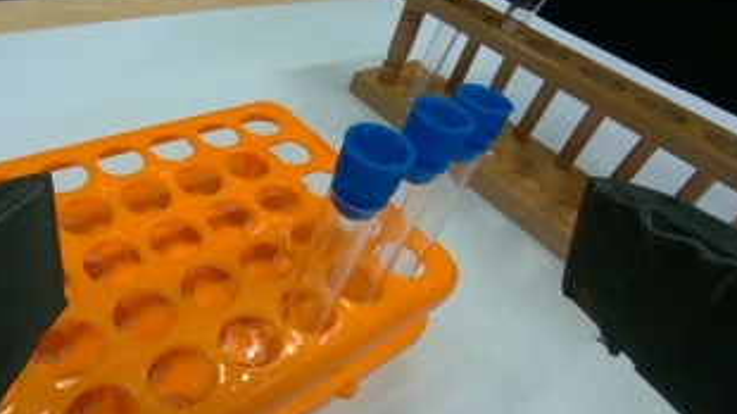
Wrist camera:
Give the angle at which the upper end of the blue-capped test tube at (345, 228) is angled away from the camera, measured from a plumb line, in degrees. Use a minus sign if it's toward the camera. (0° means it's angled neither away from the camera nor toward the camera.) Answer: -2
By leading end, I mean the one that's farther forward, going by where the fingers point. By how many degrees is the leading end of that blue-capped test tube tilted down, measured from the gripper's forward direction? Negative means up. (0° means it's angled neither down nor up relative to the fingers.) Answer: 65
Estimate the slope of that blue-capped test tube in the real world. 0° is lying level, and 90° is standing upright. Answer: 87°
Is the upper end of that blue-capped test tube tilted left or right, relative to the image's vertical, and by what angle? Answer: right by 23°
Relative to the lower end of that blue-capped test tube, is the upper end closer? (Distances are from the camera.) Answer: yep
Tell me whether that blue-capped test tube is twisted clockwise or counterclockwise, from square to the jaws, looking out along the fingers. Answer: clockwise
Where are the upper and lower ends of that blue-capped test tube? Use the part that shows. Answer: (388, 127) and (300, 330)
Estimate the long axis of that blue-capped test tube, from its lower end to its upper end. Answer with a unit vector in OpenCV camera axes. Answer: [0.31, -0.68, -0.66]
